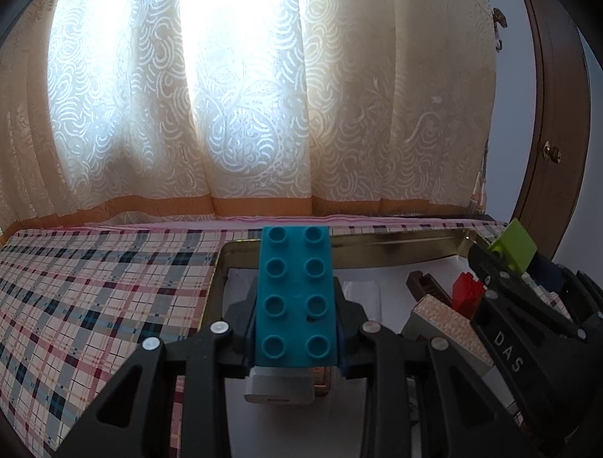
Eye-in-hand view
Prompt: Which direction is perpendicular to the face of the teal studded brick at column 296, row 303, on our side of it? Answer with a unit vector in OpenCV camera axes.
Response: (0.02, -0.51, -0.86)

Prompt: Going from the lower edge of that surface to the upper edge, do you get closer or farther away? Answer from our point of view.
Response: Farther away

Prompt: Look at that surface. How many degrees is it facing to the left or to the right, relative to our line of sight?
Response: 0°

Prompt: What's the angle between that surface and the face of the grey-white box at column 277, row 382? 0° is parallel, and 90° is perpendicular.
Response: 24°

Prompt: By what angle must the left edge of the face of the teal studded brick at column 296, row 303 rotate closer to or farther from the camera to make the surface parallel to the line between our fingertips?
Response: Turn it 1° closer to the camera

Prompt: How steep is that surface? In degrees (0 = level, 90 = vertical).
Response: 26°

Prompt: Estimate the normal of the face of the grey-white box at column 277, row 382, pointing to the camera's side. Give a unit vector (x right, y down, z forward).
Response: (0.08, -0.81, -0.58)

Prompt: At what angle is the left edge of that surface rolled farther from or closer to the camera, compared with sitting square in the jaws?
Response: 3° closer

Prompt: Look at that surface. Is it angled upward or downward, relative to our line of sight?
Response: Up

